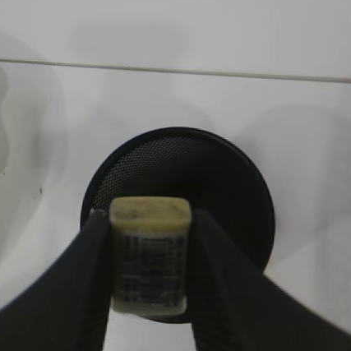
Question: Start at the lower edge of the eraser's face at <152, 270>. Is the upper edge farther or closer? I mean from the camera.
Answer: Closer.

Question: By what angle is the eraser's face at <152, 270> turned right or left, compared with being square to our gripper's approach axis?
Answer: 3 degrees left.

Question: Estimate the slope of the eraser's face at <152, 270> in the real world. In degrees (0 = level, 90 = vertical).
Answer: 38 degrees.

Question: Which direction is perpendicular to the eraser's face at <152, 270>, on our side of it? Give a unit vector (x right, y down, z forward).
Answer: x=0.04, y=0.35, z=-0.93

